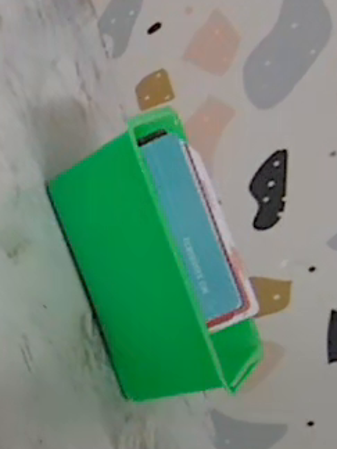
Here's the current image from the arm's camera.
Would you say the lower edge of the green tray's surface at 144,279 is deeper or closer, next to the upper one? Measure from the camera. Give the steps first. Normal (right, down, forward): [-0.43, 0.20, -0.88]
Result: Deeper.
